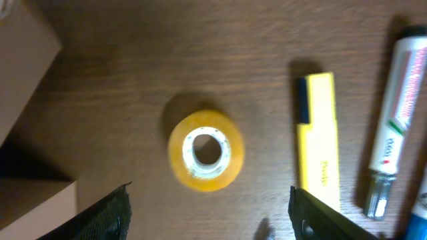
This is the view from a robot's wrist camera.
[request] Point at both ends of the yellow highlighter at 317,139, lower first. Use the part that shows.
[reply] 320,209 and 314,74
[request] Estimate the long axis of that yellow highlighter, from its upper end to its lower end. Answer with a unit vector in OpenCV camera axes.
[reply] (0.14, 0.97, 0.19)
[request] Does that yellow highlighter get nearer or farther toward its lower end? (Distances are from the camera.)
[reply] farther
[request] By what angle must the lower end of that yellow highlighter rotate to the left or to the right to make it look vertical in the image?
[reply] turn it 3 degrees to the left
